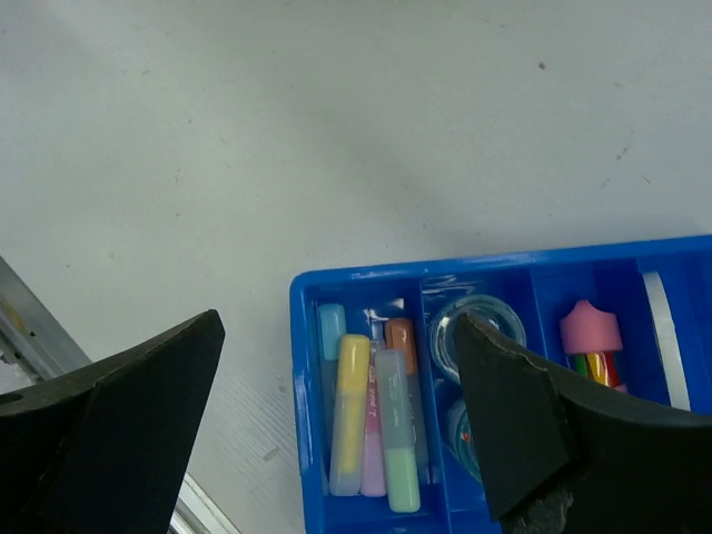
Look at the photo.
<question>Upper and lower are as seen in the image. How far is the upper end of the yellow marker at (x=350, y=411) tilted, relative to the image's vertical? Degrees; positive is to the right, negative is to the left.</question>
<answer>4</answer>
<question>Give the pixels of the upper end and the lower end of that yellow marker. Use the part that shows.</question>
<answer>(x=355, y=334) and (x=345, y=496)</answer>
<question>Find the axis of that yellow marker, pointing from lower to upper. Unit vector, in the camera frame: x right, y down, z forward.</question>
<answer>[0.06, -0.98, 0.21]</answer>
